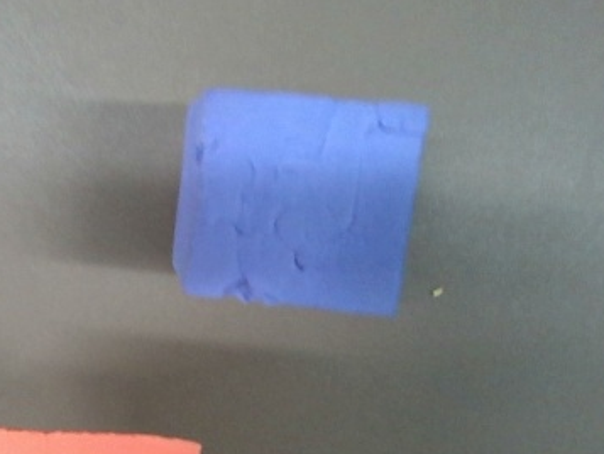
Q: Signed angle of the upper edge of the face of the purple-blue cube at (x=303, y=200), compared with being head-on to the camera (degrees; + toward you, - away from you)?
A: 2
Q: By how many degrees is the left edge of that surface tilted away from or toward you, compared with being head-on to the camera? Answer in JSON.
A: {"direction": "toward", "degrees": 14}
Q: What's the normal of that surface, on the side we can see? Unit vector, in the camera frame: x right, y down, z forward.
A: (0.24, 0.08, -0.97)
